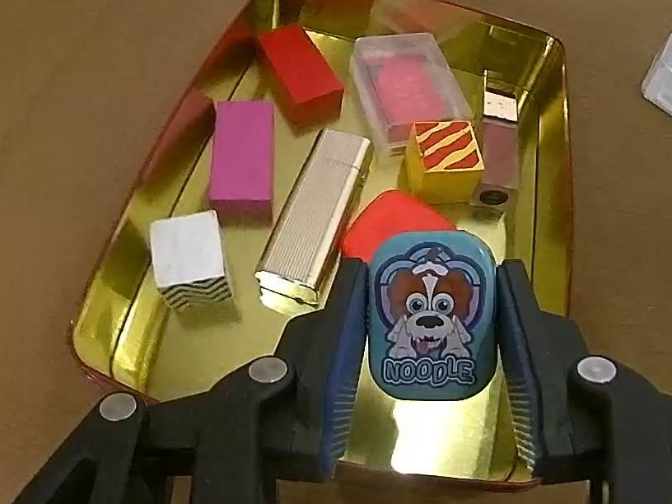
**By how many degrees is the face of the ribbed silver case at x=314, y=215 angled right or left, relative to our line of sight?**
0°.

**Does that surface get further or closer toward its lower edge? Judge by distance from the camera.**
Closer.

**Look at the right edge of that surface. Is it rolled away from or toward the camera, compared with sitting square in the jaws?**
Away.

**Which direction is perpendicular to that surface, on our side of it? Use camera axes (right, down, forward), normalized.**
(0.04, -0.39, -0.92)

